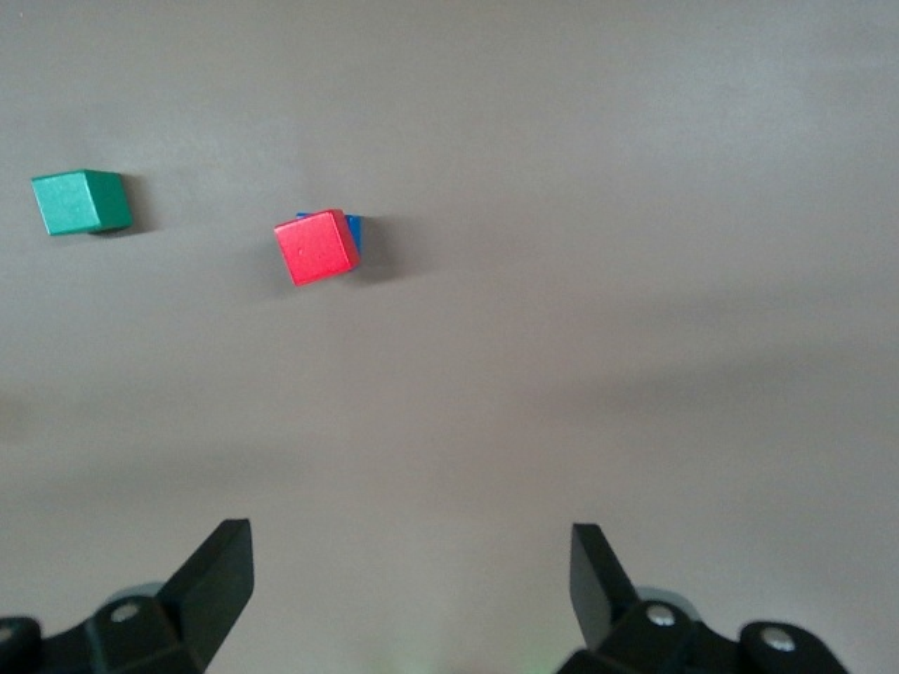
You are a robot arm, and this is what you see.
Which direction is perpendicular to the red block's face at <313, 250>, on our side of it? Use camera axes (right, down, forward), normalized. [-0.03, 0.25, -0.97]
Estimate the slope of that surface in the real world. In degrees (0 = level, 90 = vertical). 2°
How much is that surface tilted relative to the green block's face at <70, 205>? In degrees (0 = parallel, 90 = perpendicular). 4°
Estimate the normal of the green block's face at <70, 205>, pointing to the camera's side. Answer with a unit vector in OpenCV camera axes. [0.02, 0.21, -0.98]
